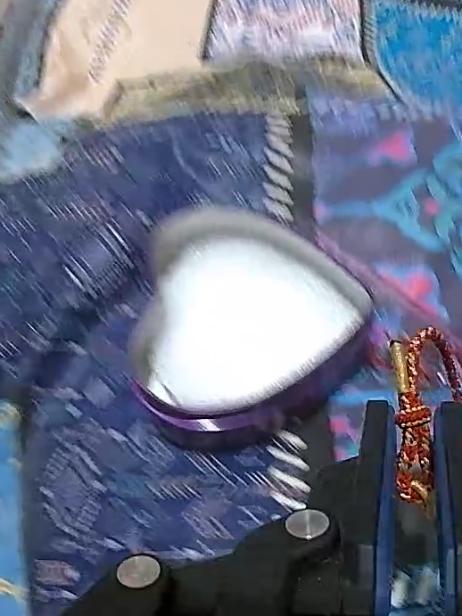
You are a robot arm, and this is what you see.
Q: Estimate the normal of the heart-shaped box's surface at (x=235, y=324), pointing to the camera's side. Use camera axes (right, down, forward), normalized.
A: (-0.04, -0.57, -0.82)
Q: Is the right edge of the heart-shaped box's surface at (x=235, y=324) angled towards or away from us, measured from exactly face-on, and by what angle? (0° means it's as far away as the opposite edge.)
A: Towards by 3 degrees.
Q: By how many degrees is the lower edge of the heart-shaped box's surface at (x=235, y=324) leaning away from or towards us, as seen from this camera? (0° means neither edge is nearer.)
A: Towards by 33 degrees.
